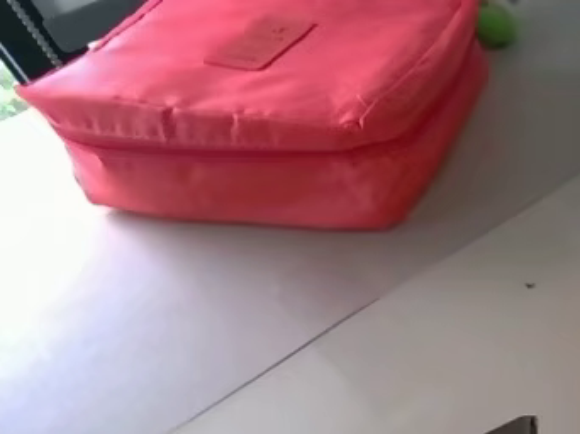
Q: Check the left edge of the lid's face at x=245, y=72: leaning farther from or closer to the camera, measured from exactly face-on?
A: farther
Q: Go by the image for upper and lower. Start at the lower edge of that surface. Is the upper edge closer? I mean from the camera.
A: no
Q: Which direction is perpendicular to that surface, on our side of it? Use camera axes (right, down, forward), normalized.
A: [-0.28, -0.79, -0.54]
